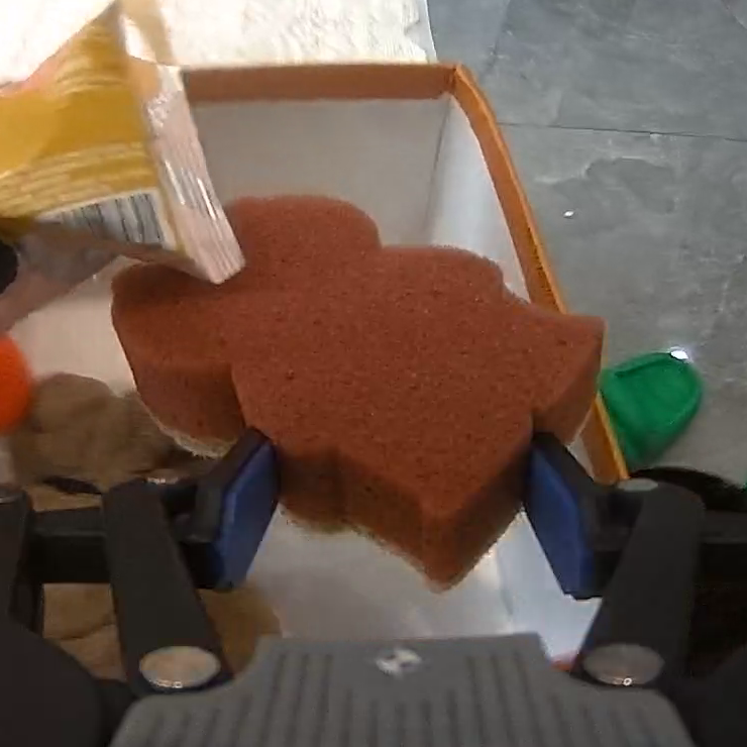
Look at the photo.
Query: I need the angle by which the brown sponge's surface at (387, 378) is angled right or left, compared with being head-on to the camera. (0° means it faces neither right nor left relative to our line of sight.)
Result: Left by 7 degrees.
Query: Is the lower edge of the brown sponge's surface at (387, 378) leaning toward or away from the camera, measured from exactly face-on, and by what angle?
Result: Toward by 36 degrees.
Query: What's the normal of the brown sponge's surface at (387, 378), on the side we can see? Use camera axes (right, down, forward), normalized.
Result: (-0.12, -0.60, -0.79)
